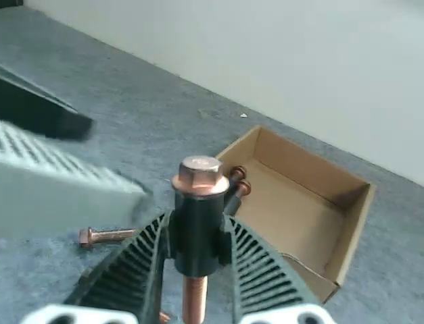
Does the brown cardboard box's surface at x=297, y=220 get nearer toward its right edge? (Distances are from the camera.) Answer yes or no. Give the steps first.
Normal (right, down, forward): x=0.19, y=-0.76, z=-0.62
Result: no

